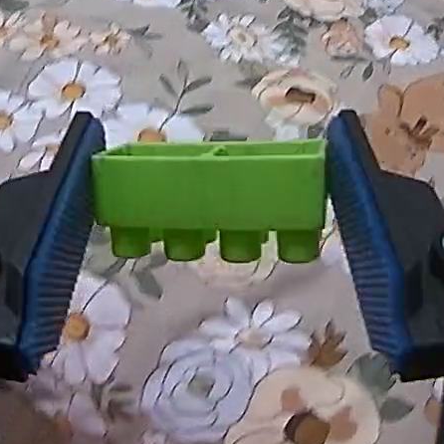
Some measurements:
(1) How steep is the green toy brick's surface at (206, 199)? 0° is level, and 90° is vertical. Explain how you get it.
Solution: Normal (right, down, forward): (-0.17, 0.36, -0.92)
Up: (0.13, -0.54, -0.83)
Result: 57°.
